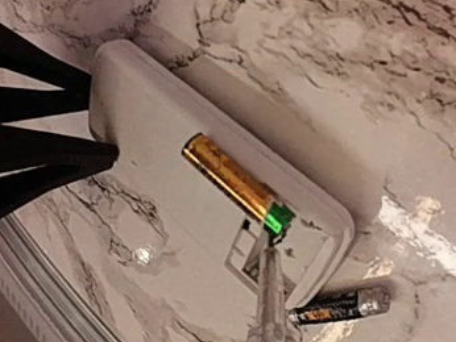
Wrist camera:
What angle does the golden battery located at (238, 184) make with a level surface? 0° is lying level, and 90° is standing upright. 4°.
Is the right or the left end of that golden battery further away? Left.
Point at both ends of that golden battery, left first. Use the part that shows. (189, 141) and (288, 226)
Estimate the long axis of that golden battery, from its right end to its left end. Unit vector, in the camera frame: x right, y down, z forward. (-0.72, -0.62, 0.29)
